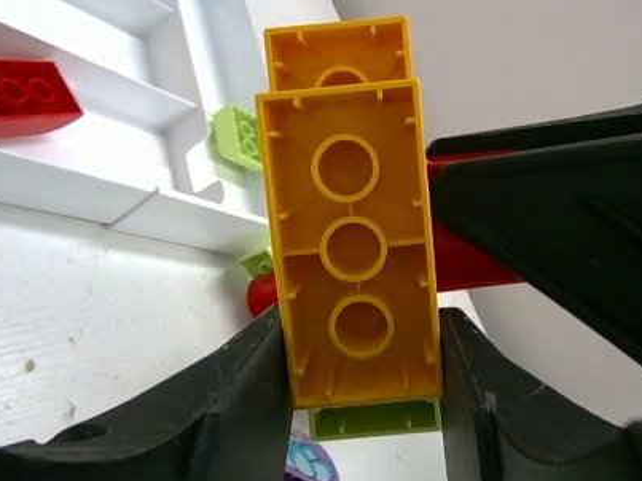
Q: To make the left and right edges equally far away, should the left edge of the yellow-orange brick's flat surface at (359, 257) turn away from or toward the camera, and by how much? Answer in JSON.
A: {"turn": "toward", "degrees": 5}
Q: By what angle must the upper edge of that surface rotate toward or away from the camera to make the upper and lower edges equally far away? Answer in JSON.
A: {"turn": "away", "degrees": 6}
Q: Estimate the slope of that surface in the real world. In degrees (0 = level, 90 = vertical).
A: 71 degrees
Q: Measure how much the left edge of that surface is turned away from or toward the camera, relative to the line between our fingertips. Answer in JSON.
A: {"direction": "away", "degrees": 1}
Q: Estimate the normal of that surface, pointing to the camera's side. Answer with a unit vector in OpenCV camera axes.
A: x=-0.14, y=0.07, z=-0.99
